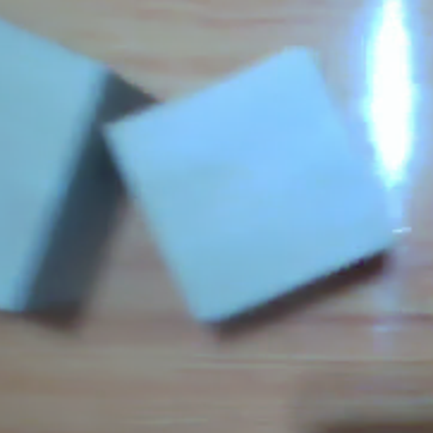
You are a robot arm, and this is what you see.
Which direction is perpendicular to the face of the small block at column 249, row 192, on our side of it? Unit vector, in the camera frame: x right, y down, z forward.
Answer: (-0.15, -0.05, -0.99)
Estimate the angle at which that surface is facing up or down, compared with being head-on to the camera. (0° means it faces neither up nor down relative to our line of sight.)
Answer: 4° up
